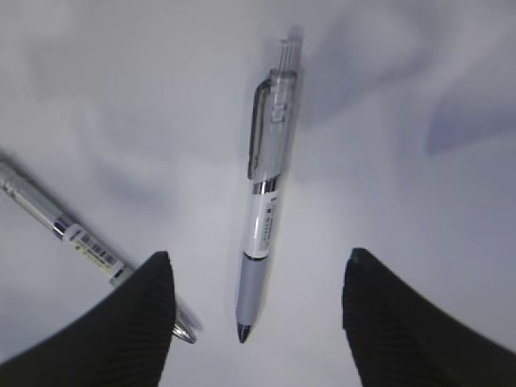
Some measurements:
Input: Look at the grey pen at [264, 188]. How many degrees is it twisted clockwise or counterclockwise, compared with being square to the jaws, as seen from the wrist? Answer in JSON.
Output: {"direction": "CW", "degrees": 6}
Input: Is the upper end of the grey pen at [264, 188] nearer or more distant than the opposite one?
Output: Nearer.
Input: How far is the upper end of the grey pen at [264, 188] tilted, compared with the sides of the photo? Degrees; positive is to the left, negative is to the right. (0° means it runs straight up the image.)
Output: -7
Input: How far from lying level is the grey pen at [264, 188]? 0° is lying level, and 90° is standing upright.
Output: 2 degrees.
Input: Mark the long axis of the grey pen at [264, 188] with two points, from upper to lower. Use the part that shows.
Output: [283, 37] and [245, 343]
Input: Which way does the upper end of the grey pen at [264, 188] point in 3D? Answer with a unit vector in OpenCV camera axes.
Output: (0.11, -0.90, -0.42)
